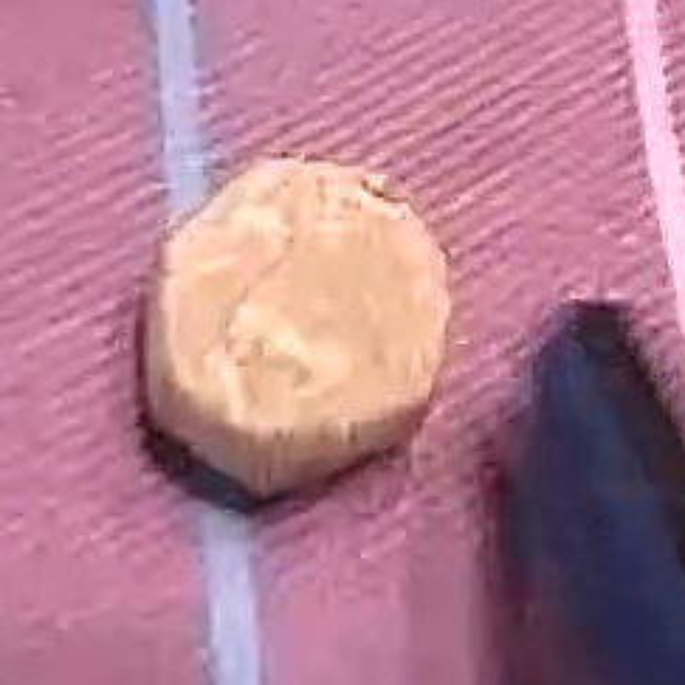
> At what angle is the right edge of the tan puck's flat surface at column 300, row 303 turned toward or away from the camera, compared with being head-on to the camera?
0°.
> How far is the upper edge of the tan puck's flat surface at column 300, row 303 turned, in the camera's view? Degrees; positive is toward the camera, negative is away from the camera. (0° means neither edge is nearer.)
-29
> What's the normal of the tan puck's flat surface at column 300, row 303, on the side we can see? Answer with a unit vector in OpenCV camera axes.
x=0.02, y=-0.46, z=-0.89
